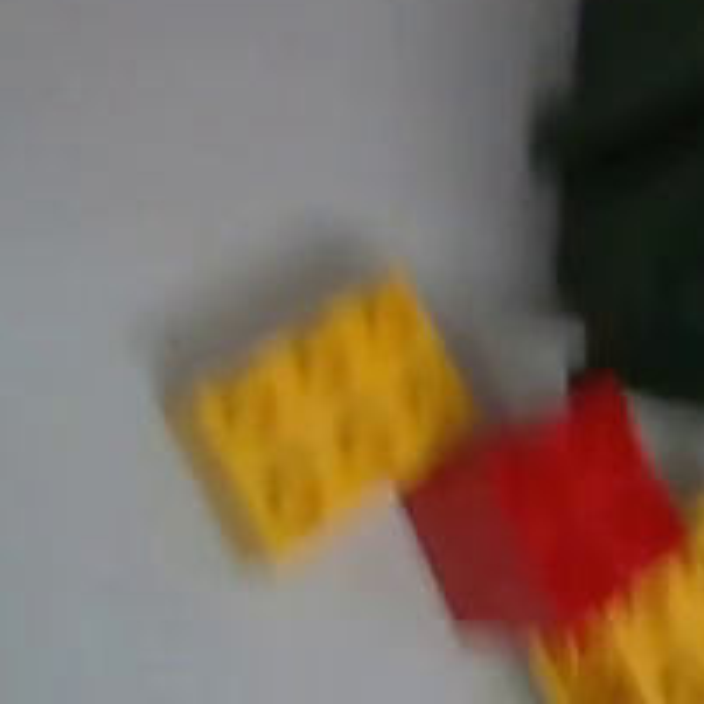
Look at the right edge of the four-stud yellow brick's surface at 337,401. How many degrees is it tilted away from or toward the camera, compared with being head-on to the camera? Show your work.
Normal (right, down, forward): [0.38, -0.14, -0.91]
Result: 22 degrees away.
